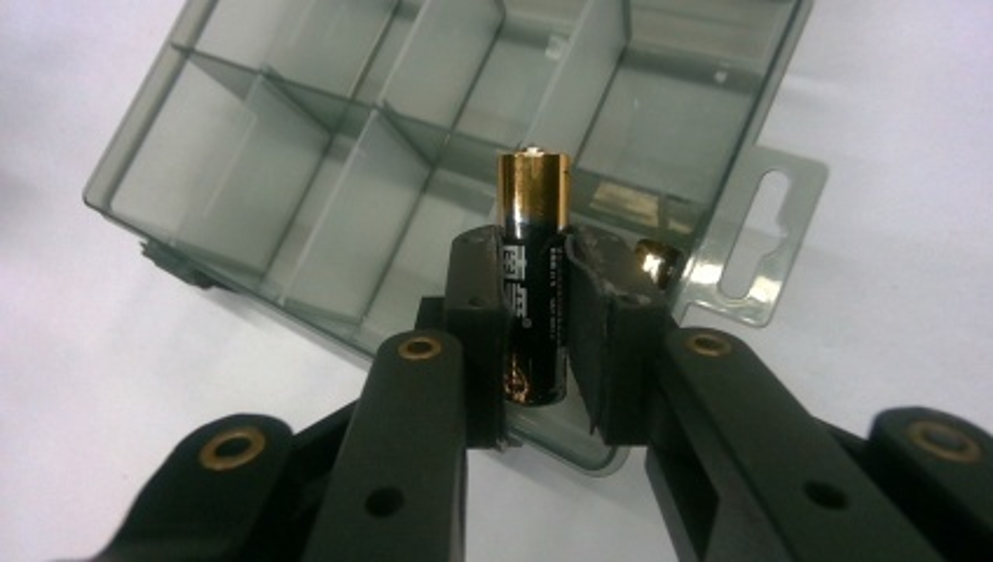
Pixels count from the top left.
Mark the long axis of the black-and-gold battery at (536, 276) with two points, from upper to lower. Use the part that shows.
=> (530, 148) and (541, 404)
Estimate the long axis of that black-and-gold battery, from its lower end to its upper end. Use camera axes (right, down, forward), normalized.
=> x=-0.06, y=-0.94, z=-0.32
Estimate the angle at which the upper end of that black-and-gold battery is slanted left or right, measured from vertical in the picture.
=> 2 degrees left
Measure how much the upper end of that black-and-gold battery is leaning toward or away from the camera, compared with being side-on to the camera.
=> 20 degrees toward
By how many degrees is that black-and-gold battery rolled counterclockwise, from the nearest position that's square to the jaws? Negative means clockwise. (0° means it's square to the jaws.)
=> 4
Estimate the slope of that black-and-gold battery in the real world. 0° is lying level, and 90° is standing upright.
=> 31 degrees
